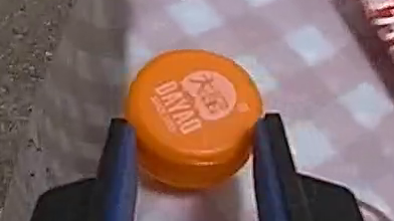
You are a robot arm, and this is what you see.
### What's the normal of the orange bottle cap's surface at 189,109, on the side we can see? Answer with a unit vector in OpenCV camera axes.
x=0.08, y=-0.54, z=-0.84

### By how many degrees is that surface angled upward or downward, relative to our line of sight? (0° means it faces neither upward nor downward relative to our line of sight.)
32 deg upward

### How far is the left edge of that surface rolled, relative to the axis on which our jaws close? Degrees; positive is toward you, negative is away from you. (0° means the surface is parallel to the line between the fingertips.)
3

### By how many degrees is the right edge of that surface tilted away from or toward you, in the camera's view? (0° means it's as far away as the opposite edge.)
5 deg away from me

